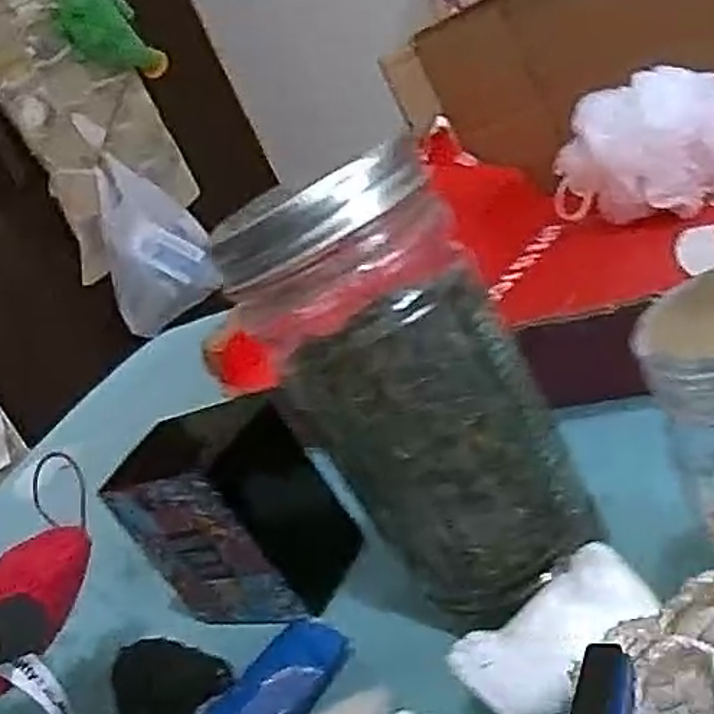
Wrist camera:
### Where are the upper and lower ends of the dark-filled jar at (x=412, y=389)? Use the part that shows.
(x=296, y=175) and (x=537, y=598)

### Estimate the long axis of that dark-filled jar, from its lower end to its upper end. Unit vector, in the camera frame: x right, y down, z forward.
(-0.49, -0.82, -0.29)

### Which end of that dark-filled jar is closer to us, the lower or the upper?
the upper end

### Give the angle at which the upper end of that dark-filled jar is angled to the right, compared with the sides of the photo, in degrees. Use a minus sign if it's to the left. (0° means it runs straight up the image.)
-30

